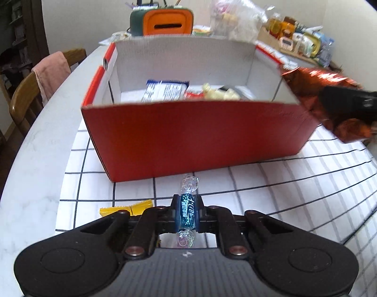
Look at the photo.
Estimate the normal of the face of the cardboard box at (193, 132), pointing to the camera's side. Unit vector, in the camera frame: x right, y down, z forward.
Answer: x=0.20, y=0.80, z=-0.57
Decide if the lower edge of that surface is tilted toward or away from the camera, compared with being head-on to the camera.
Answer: away
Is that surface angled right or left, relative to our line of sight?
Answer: right
